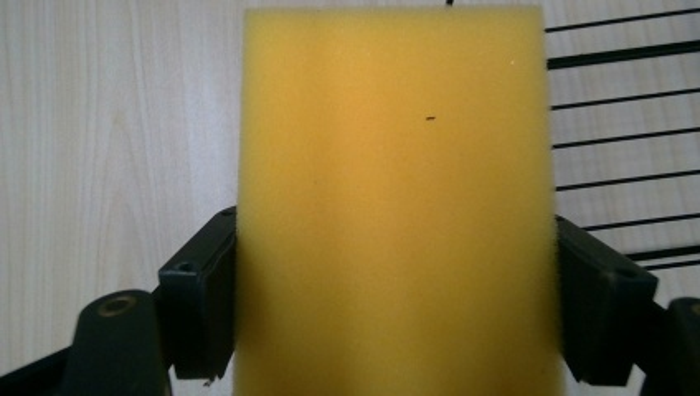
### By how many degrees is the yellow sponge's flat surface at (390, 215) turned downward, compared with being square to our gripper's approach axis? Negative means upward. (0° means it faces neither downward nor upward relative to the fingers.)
-20

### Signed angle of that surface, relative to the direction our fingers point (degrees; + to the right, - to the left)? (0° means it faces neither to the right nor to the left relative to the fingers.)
-2

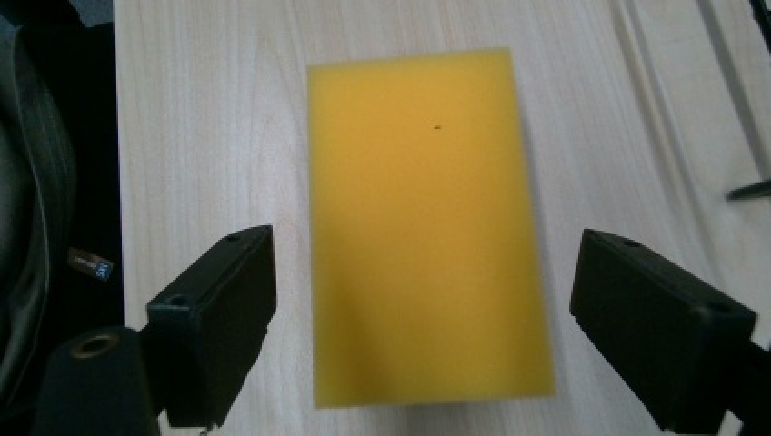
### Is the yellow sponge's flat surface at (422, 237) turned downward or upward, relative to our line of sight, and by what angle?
8° upward.

